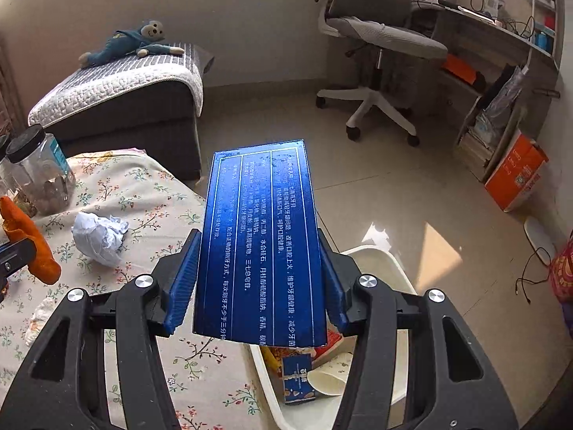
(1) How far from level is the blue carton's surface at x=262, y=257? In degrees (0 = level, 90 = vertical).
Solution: 17 degrees
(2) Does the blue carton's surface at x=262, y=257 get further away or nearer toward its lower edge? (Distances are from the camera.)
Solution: nearer
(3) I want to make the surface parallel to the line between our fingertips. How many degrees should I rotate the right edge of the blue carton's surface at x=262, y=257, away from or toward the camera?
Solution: turn it 15 degrees away from the camera
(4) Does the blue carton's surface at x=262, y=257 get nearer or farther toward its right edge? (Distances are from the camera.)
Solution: nearer
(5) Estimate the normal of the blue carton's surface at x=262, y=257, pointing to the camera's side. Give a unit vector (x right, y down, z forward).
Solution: x=-0.15, y=-0.46, z=-0.87
